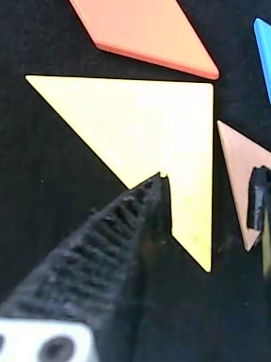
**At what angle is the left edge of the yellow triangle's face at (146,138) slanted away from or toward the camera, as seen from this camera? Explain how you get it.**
Normal (right, down, forward): [-0.16, 0.03, -0.99]
Result: away by 8 degrees

